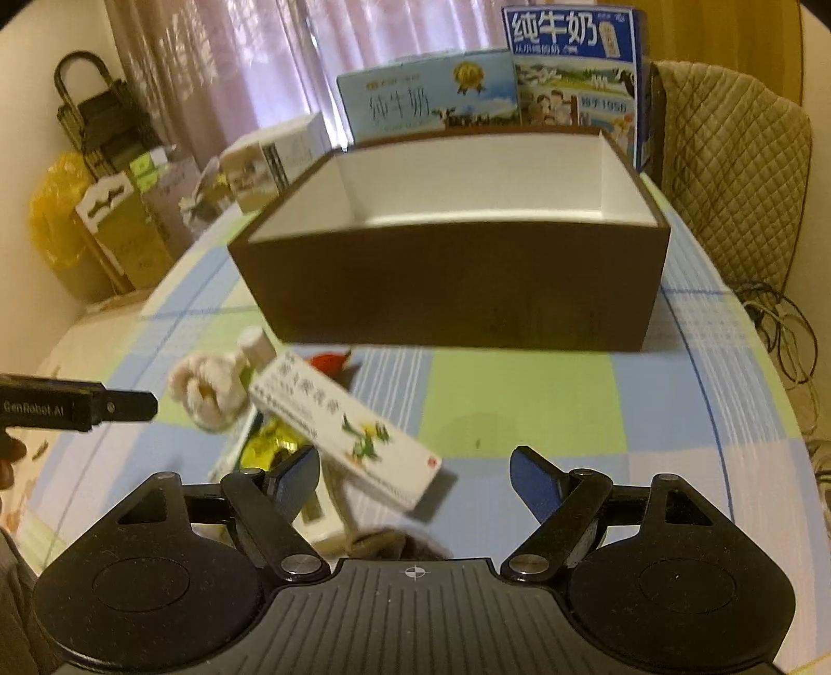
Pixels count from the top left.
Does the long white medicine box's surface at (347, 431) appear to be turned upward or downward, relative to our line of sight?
Up
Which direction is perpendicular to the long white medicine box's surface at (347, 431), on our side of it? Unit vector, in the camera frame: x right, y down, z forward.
x=0.18, y=-0.52, z=-0.83
